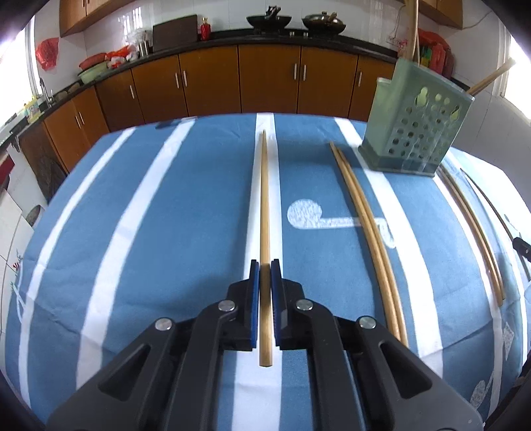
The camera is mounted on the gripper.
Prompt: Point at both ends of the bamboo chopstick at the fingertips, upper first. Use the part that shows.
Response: (263,130) and (266,366)

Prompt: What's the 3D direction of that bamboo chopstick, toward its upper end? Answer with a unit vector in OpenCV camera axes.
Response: x=-0.01, y=-0.68, z=0.73

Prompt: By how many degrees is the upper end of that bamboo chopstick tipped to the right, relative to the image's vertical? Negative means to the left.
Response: -1

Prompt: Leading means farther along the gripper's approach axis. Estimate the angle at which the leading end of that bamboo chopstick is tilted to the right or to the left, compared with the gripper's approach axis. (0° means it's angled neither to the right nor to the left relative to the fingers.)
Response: 0°

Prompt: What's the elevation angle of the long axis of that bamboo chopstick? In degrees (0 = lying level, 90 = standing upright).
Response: 8°

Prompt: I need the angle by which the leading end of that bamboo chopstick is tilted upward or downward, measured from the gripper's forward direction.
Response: upward by 28°

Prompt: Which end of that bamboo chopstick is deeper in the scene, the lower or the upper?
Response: the upper end

